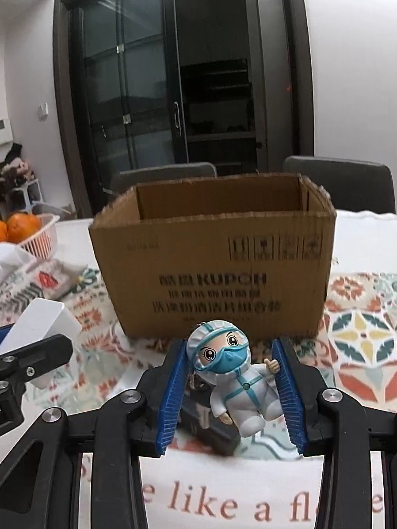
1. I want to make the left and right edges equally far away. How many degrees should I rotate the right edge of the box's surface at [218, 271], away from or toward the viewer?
turn it away from the viewer by 7°
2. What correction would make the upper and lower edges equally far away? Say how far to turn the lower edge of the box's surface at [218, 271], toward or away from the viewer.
turn it toward the viewer by 34°
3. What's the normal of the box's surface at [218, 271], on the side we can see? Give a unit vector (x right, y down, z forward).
(-0.16, 0.54, -0.83)
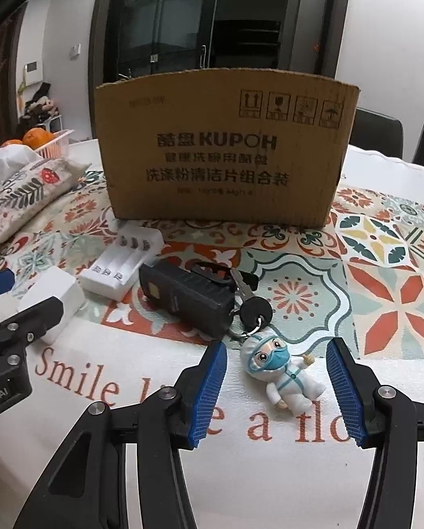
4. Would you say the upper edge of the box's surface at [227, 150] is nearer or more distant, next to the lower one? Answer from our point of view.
nearer
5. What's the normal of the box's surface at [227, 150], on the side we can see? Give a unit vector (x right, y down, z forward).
(-0.15, 0.70, -0.69)
